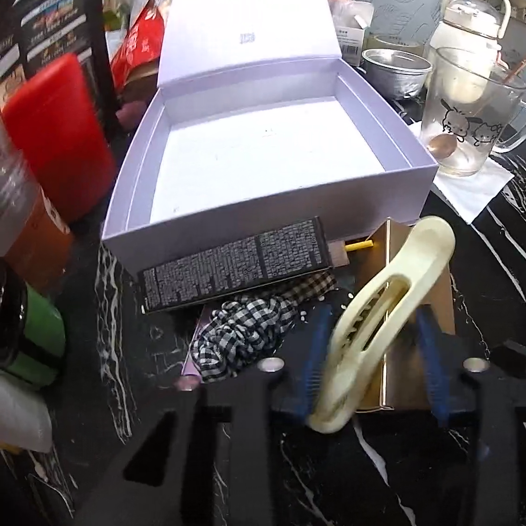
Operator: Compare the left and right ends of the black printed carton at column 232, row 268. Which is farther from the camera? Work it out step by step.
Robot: Ends: left column 140, row 297; right column 327, row 240
Axis, right to left (right, down, forward): (-0.90, 0.27, 0.34)
Result: Left.
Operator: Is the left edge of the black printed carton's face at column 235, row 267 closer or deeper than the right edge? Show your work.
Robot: Normal (right, down, forward): (-0.36, -0.05, -0.93)
Result: Deeper.
